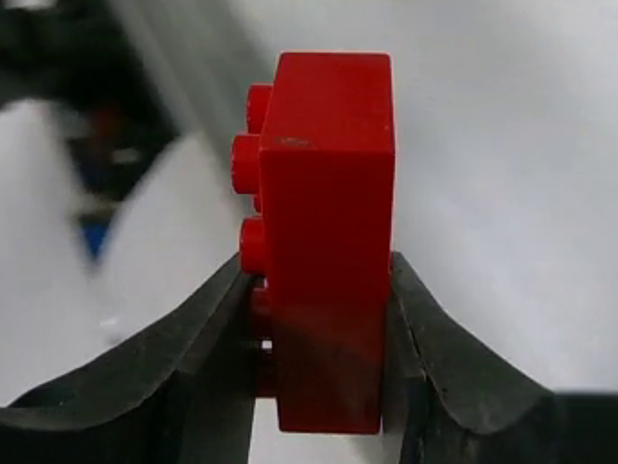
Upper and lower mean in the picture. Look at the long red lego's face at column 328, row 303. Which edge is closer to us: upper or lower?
upper
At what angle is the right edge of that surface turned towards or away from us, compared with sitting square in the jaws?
3° towards
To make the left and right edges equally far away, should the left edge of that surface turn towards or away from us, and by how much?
turn it 6° towards us
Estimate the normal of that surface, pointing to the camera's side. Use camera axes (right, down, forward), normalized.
[-0.10, 0.60, -0.79]
